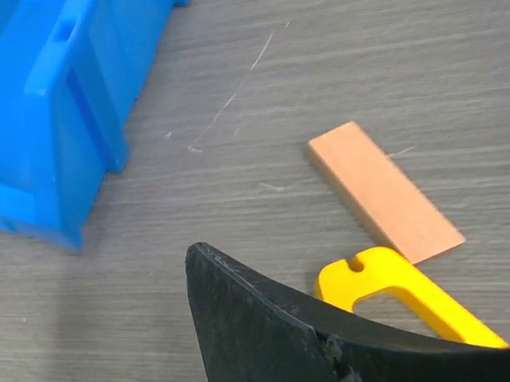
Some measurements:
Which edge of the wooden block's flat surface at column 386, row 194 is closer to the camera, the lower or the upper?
The lower edge
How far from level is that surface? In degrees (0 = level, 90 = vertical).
1°
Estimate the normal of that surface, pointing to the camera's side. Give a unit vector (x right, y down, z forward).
[0.04, -0.43, -0.90]
